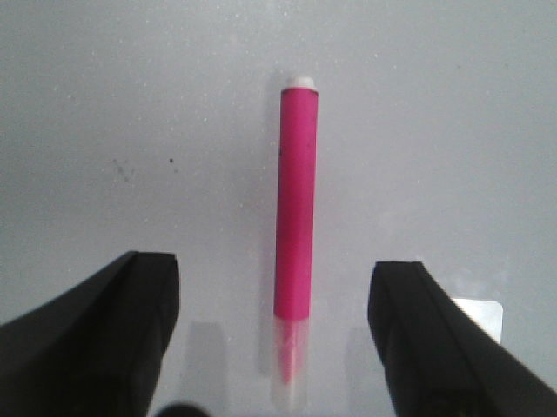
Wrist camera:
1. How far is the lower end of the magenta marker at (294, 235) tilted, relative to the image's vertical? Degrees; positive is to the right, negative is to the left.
-2
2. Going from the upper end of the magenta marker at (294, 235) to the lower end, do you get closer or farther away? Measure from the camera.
farther away
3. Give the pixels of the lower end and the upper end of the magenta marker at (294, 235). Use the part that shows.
(287, 409) and (300, 77)
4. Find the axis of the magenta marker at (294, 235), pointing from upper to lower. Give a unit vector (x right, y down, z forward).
x=-0.04, y=0.99, z=0.10
